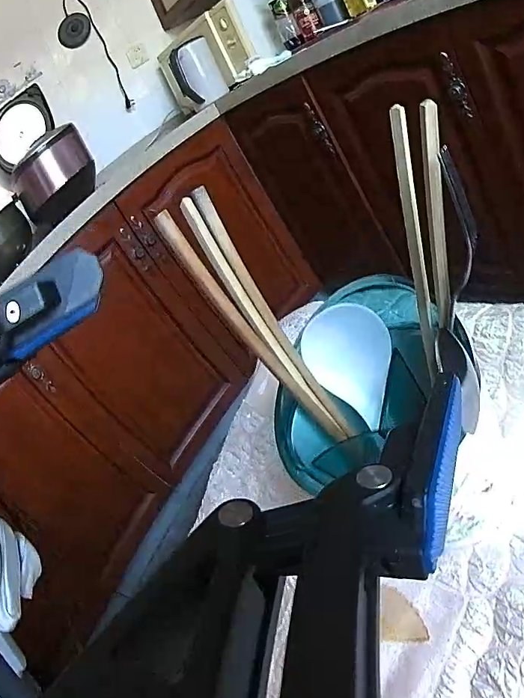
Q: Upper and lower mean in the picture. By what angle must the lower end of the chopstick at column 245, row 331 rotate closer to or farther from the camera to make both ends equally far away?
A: turn it closer to the camera by 19 deg
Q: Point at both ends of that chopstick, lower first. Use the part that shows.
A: column 345, row 438 and column 157, row 214
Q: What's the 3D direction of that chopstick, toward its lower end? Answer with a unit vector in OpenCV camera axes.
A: x=0.63, y=0.69, z=0.35
